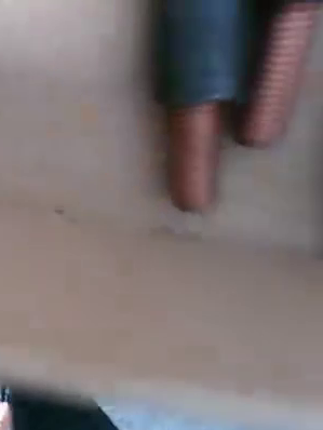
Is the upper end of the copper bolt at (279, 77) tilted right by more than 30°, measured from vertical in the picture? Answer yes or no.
No
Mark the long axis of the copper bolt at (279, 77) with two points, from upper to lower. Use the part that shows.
(300, 1) and (258, 147)
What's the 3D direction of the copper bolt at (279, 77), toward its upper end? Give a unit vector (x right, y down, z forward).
(0.18, -0.91, -0.37)
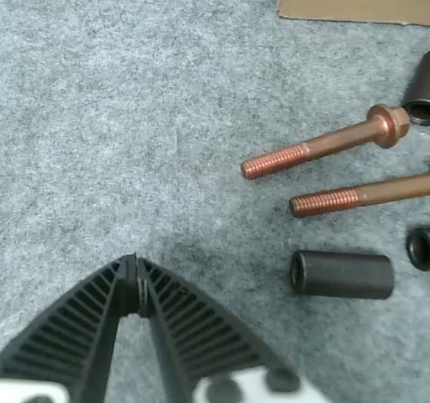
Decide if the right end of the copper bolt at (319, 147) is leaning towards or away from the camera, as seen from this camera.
Away
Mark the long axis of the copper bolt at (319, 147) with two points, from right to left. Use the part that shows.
(409, 117) and (242, 172)
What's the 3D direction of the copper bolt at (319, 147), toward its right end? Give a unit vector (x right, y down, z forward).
(0.95, -0.32, 0.08)
